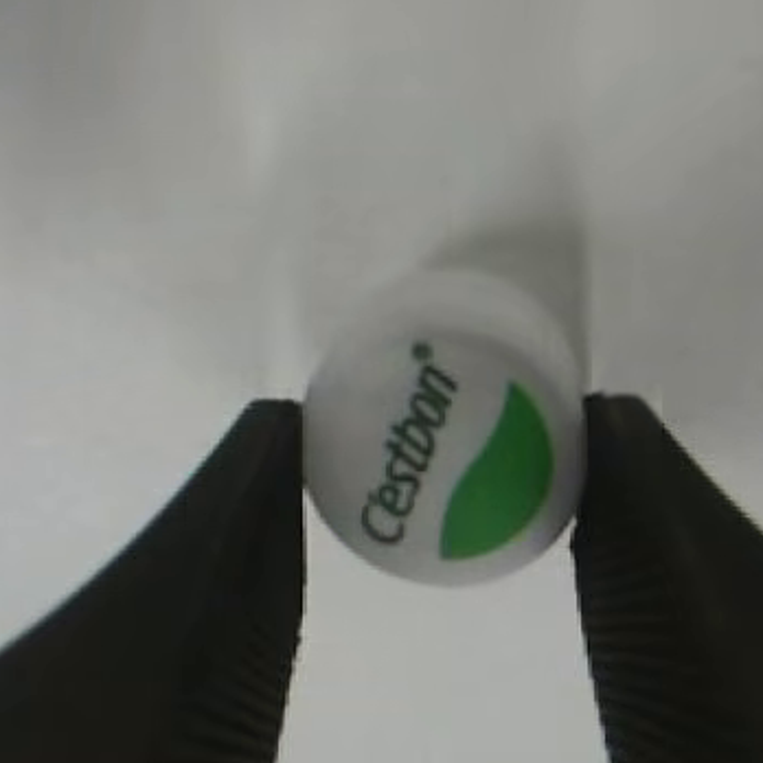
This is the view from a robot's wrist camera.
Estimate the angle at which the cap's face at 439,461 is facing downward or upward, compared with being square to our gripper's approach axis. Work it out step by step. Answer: Normal (right, down, forward): [-0.21, 0.25, -0.95]
Fingers: [0.03, -0.52, 0.86]
Result: up by 17°
